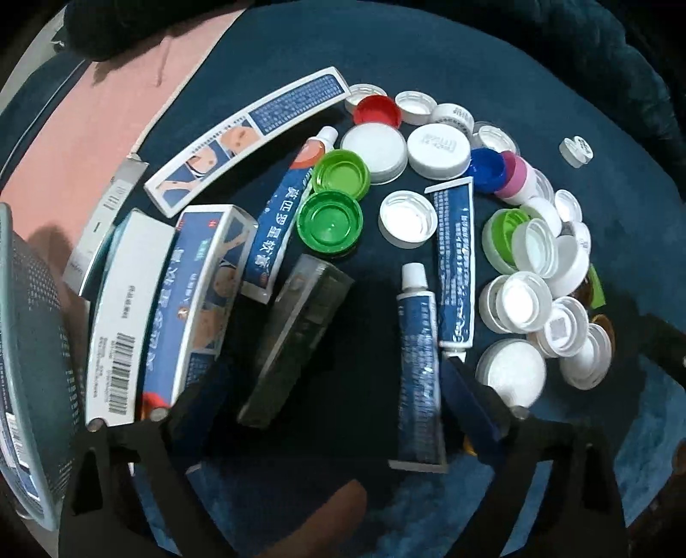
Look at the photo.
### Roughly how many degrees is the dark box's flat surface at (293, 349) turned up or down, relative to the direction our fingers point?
4° down

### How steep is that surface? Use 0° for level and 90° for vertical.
51°

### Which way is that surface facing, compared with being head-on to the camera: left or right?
Right

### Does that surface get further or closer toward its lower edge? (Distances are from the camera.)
Further

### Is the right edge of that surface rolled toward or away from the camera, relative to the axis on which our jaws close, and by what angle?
41° away

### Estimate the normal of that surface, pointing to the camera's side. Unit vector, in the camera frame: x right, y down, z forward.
[0.67, 0.23, -0.70]

